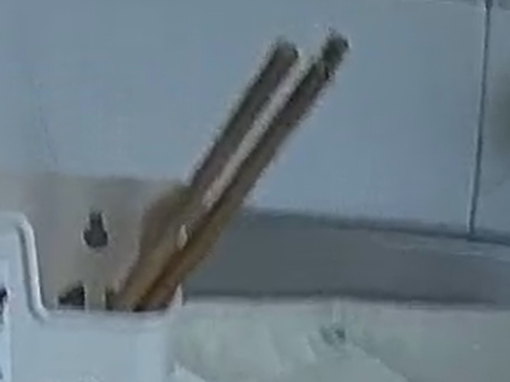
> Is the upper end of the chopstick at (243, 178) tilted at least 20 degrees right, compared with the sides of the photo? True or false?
true
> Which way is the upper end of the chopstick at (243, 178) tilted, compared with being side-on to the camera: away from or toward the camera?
toward
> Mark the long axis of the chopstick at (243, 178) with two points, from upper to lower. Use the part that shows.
(344, 39) and (139, 317)
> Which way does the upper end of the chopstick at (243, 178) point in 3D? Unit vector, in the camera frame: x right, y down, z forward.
(0.51, -0.66, -0.55)
